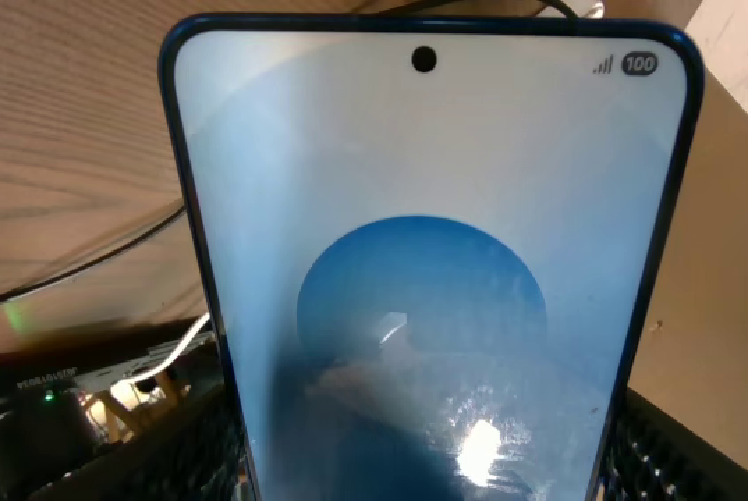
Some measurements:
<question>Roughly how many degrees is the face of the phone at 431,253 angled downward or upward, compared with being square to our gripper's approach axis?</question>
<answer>Up by 4°.</answer>
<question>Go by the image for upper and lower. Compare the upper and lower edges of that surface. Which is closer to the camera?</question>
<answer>Upper.</answer>
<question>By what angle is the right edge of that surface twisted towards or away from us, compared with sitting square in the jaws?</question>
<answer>Towards by 2°.</answer>
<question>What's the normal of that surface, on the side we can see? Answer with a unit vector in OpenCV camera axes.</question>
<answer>x=-0.14, y=0.37, z=-0.92</answer>
